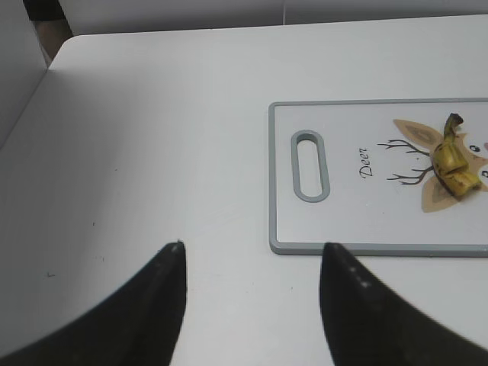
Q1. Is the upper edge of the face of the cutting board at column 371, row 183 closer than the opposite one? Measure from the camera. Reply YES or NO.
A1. NO

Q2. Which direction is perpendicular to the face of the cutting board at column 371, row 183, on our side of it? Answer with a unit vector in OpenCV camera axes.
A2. x=-0.07, y=-0.61, z=-0.79

